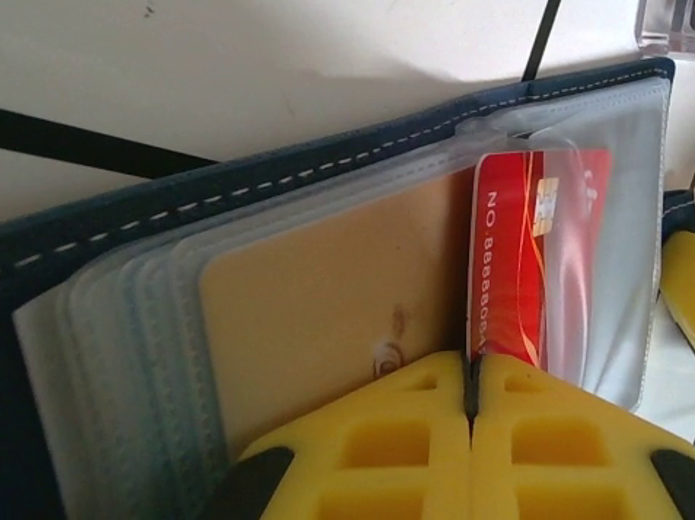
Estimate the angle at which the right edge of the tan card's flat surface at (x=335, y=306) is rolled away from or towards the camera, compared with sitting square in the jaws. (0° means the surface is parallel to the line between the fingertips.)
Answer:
away from the camera by 47°
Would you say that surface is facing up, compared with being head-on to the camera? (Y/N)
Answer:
N
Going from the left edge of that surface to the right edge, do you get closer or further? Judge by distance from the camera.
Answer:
further
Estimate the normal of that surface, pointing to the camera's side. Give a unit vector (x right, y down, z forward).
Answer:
[0.58, 0.18, -0.79]
